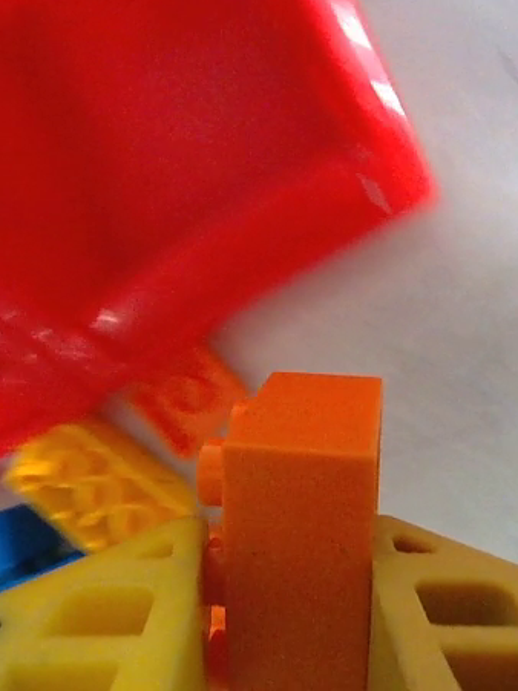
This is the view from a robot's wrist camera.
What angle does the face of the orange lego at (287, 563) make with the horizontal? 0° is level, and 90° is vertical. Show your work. Normal (right, down, forward): (-0.18, 0.25, -0.95)
Up: (-0.31, -0.02, -0.95)
Result: 17 degrees
